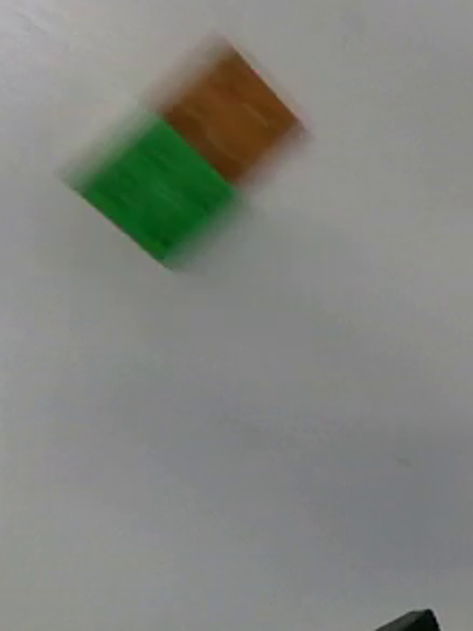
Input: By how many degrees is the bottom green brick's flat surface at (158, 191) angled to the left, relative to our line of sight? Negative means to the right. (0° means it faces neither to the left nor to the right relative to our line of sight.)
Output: -7
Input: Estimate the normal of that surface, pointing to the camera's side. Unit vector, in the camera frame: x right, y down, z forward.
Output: x=0.19, y=0.12, z=-0.97
